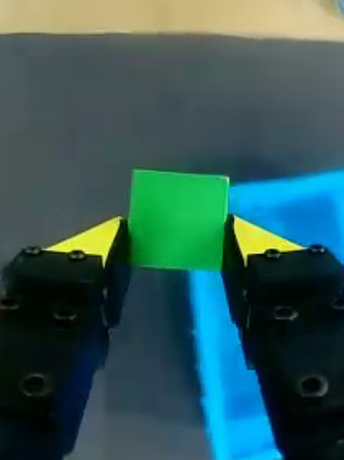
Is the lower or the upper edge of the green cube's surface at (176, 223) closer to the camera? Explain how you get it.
Normal (right, down, forward): (-0.01, 0.16, -0.99)
Result: the upper edge
